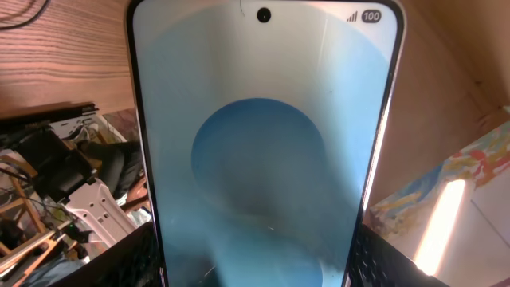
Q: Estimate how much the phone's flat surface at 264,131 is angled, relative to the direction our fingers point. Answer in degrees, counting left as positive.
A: 2
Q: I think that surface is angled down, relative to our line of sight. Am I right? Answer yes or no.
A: yes
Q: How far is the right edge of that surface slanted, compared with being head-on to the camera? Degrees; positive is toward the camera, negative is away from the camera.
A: 0
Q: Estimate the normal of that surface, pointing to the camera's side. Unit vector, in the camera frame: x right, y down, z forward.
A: [-0.04, 0.36, -0.93]
